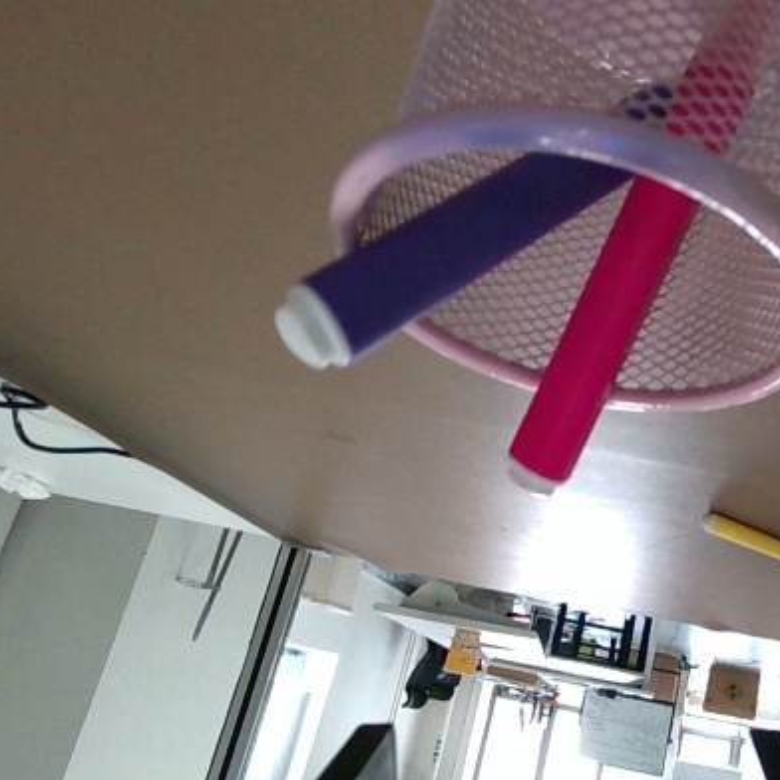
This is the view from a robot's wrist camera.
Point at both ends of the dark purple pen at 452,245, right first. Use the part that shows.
616,145 and 287,347

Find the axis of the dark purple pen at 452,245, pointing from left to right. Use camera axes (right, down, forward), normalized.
x=0.81, y=-0.57, z=0.14

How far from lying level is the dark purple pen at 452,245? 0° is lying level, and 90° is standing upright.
52 degrees.

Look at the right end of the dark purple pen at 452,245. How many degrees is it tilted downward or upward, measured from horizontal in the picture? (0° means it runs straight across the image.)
32 degrees upward.

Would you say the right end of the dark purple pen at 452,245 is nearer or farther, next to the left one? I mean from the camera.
Farther.

